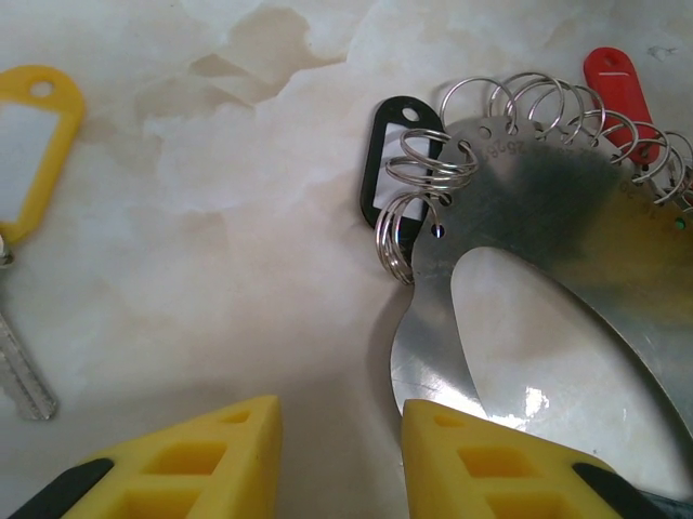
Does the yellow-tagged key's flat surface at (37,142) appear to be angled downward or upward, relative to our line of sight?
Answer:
upward
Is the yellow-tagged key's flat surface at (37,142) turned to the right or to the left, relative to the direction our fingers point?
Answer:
to the right
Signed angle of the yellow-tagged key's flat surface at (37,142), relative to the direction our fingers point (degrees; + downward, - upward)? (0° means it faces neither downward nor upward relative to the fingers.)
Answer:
-41
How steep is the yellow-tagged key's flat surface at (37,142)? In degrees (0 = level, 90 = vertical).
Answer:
1°
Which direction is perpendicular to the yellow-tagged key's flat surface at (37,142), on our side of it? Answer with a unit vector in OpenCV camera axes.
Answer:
x=0.24, y=-0.26, z=-0.93
